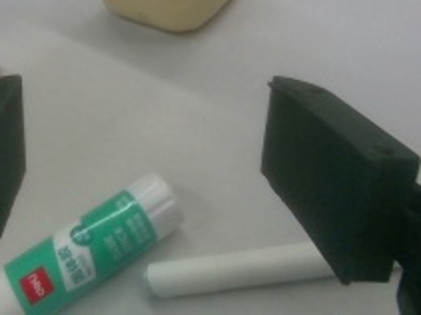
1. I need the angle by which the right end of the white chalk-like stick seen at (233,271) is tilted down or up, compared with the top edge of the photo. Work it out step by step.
Ends: right (329,258); left (144,283)
Result: up by 8°
